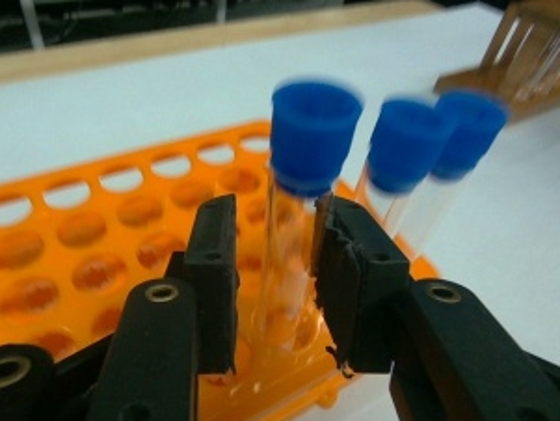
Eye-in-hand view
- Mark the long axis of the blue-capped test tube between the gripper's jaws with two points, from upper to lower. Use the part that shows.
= column 320, row 82 and column 276, row 345
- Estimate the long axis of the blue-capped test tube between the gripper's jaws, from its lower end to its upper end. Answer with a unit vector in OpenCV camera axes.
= x=0.09, y=-0.75, z=-0.66
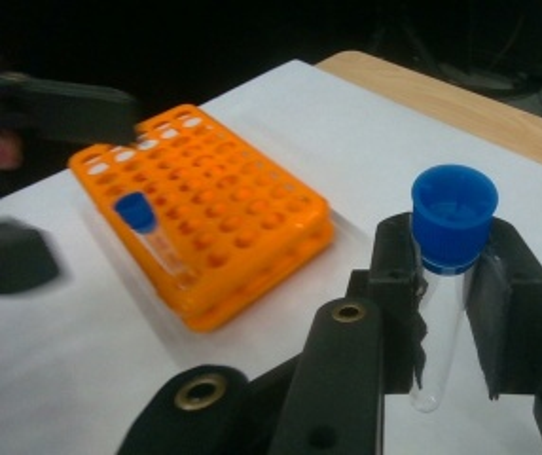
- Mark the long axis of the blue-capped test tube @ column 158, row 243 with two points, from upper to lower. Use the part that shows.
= column 124, row 196 and column 189, row 286
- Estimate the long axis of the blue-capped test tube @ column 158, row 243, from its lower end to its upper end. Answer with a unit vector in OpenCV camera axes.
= x=-0.17, y=-0.58, z=-0.80
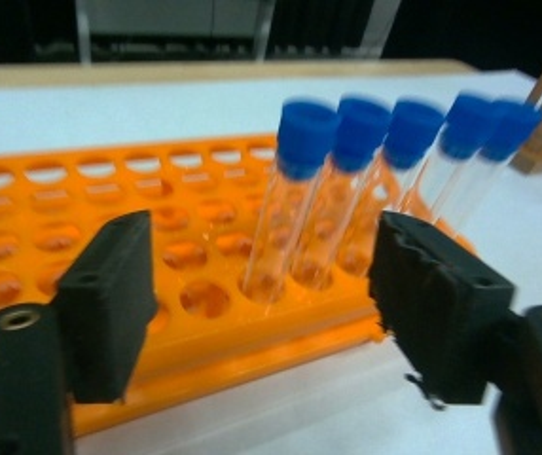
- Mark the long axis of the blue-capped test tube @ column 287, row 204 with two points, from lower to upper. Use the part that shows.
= column 256, row 301 and column 319, row 104
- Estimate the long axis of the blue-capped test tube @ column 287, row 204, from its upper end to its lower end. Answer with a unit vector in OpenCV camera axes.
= x=-0.21, y=0.72, z=0.66
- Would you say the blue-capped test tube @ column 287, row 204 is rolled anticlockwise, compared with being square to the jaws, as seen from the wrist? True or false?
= false
